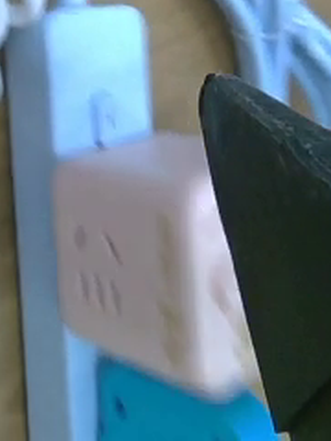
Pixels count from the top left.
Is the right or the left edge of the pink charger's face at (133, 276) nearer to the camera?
Right
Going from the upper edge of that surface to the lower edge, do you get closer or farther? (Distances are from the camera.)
Farther
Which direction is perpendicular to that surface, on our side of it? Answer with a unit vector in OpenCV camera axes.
(-0.68, 0.24, -0.69)
